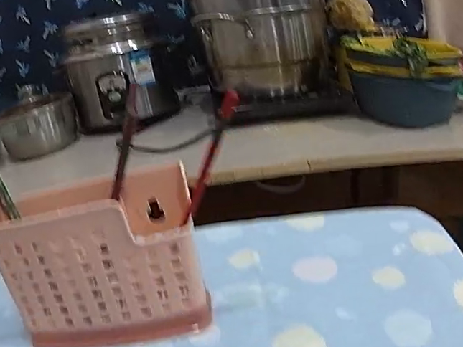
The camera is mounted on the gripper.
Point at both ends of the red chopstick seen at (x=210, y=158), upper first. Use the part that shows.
(x=233, y=90) and (x=186, y=226)
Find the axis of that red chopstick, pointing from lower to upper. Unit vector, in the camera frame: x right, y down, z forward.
x=0.33, y=-0.85, z=-0.42
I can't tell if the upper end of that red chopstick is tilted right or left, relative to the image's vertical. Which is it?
right
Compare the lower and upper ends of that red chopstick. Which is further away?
lower
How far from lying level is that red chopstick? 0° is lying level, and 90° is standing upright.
62 degrees
